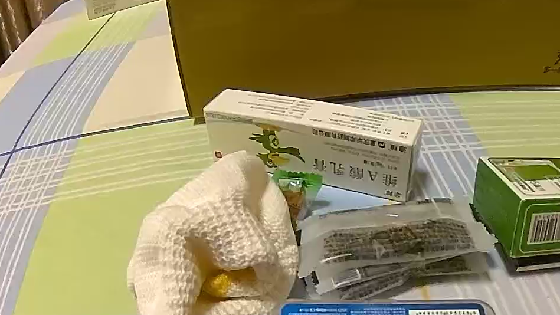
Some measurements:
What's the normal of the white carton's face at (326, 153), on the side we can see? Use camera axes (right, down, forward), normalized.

x=-0.43, y=0.52, z=-0.73

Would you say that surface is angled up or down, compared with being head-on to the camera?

Down.

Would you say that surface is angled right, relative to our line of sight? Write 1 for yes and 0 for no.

0

